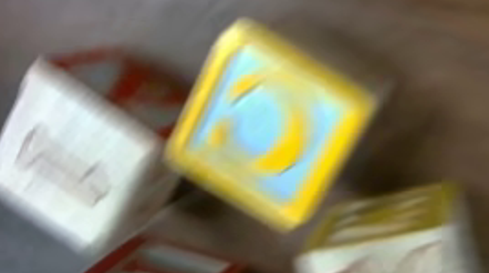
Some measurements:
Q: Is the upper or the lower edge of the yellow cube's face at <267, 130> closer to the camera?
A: the upper edge
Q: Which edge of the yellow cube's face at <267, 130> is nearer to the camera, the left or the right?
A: the right edge
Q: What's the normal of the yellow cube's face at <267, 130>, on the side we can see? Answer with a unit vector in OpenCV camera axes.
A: x=-0.35, y=0.23, z=-0.91
